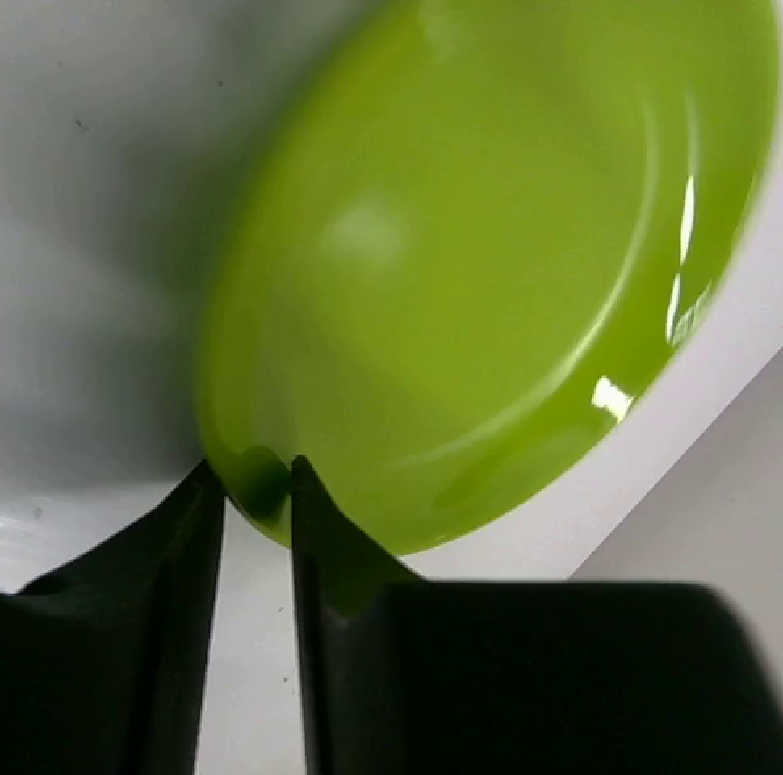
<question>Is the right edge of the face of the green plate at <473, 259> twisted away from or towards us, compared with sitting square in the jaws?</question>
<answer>away from us</answer>
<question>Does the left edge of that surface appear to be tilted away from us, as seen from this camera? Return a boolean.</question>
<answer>false</answer>
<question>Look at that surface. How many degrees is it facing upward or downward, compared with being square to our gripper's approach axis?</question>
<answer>14 degrees upward</answer>
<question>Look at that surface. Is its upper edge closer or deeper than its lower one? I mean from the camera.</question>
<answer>closer</answer>
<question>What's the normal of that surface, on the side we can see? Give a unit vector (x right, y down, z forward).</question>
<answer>[0.54, 0.54, -0.65]</answer>
